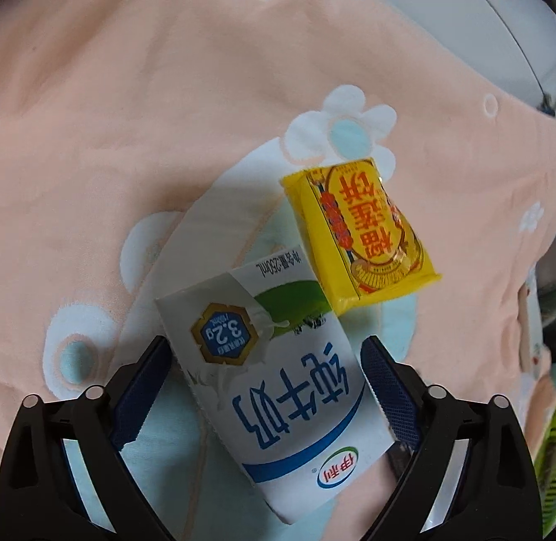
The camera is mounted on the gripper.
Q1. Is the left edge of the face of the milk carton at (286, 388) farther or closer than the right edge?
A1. closer

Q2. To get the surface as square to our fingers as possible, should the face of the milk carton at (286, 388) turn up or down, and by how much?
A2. turn it down by 34 degrees

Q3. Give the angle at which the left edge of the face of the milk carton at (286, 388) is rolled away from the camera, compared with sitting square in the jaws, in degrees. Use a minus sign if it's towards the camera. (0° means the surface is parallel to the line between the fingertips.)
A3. -17

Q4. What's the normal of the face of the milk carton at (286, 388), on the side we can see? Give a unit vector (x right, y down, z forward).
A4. [0.34, -0.30, -0.89]

